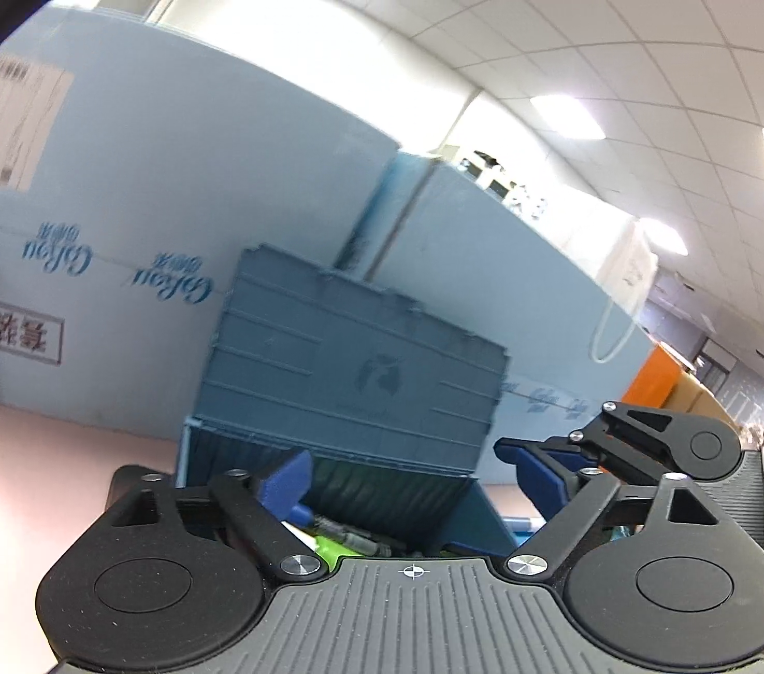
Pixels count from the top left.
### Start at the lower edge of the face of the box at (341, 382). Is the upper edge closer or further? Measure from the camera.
Closer.

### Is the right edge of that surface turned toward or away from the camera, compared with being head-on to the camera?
Away.

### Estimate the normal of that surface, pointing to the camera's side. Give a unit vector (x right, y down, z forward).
x=0.46, y=0.08, z=-0.89

